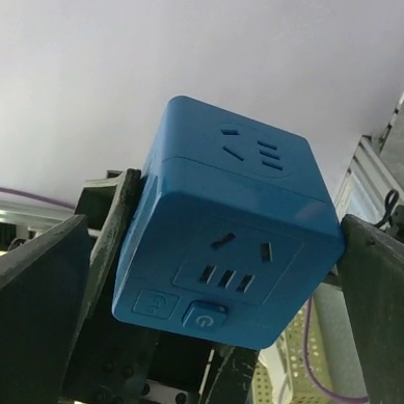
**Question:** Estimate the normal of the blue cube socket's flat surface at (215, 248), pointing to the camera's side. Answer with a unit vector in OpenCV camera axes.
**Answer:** x=-0.02, y=0.60, z=-0.80

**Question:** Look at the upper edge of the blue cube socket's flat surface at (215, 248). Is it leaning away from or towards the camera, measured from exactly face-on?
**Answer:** towards the camera

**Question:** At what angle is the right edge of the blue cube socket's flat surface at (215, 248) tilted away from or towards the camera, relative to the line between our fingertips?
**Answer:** 1 degree away from the camera

